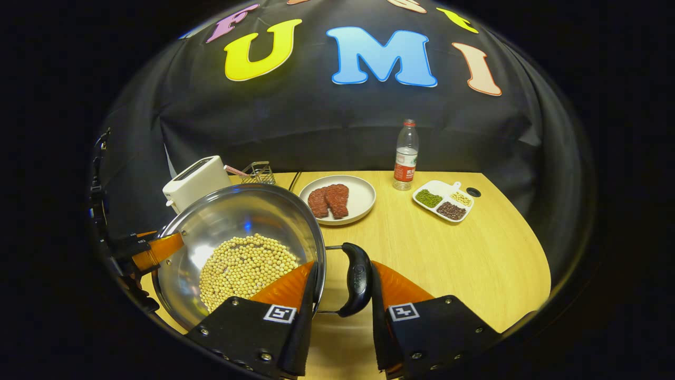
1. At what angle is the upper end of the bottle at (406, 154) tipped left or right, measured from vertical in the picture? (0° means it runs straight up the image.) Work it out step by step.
Ends: upper (409, 119); lower (401, 190)
Result: 6° right
